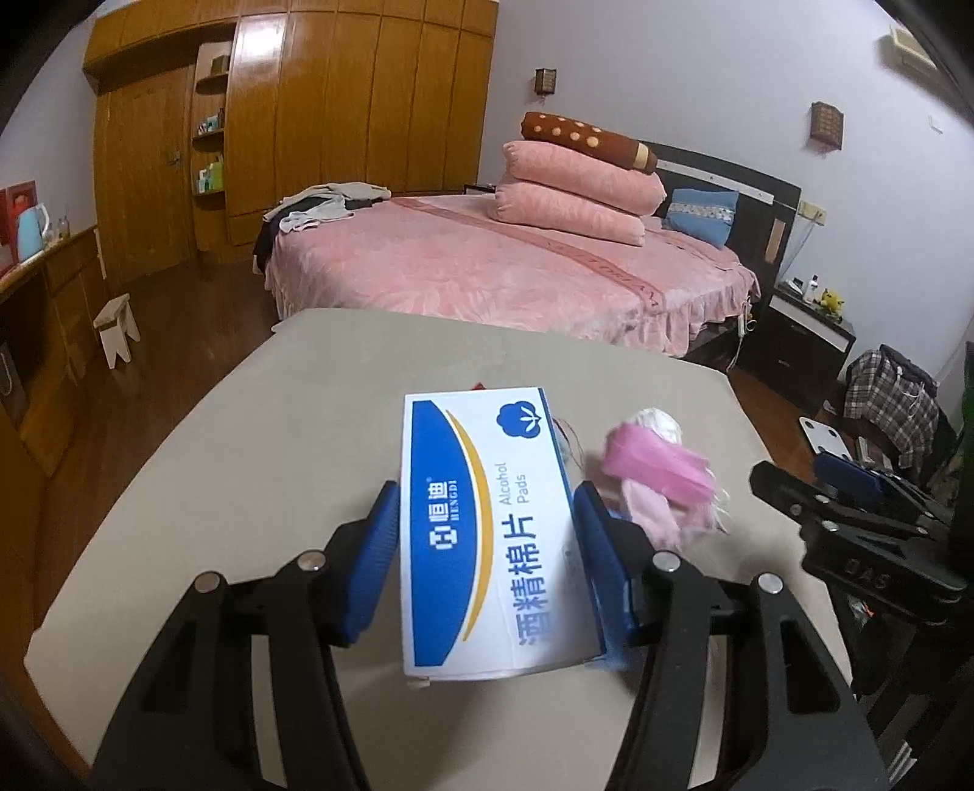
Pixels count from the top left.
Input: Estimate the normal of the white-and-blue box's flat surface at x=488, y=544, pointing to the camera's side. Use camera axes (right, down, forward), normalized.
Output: (0.02, -0.70, -0.71)
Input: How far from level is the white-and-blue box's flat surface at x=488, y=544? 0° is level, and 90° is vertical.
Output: 10 deg.
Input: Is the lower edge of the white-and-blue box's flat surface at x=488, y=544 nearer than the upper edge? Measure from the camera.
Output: Yep.
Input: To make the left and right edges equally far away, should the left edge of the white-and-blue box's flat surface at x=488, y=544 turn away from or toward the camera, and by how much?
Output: Turn it away from the camera by 1 deg.
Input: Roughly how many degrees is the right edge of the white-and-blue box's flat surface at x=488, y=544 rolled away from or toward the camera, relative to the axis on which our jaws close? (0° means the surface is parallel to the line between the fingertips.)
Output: Away by 1 deg.
